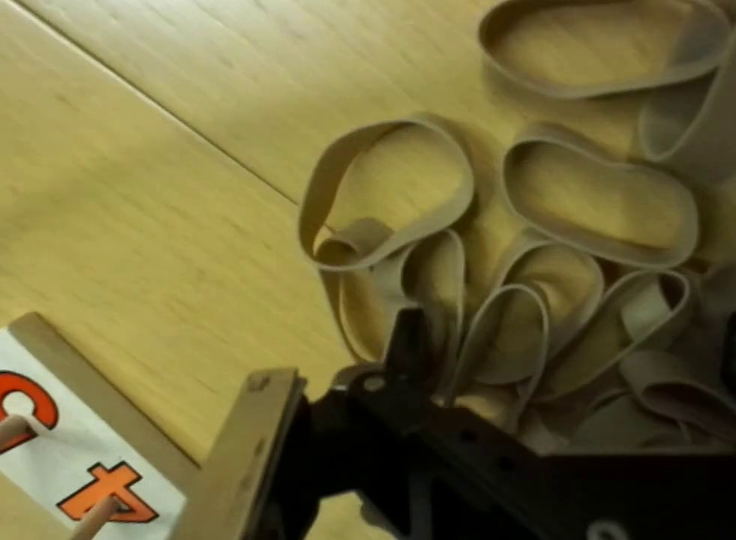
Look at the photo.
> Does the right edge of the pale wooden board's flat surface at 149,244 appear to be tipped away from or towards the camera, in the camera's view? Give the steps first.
Normal (right, down, forward): (-0.28, 0.40, -0.87)
Result: Towards
